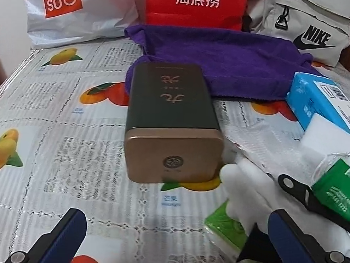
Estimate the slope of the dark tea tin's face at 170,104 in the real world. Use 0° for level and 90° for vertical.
1°
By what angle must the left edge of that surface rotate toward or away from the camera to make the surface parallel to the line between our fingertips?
Turn it 4° away from the camera
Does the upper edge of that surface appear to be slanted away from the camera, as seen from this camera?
Yes
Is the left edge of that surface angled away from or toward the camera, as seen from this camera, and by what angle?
5° toward the camera
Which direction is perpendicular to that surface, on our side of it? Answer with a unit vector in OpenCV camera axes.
[0.07, -0.69, -0.72]
